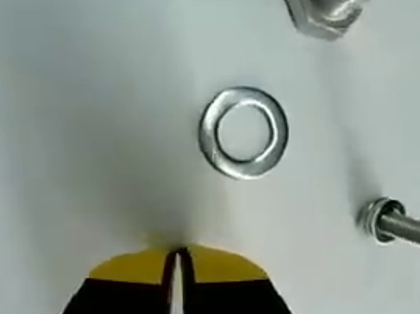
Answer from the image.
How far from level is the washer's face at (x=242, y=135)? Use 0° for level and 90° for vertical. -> 0 degrees
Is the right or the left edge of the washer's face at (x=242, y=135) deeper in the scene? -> the right edge
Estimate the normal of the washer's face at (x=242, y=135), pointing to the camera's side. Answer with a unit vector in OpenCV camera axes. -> (0.13, 0.05, -0.99)
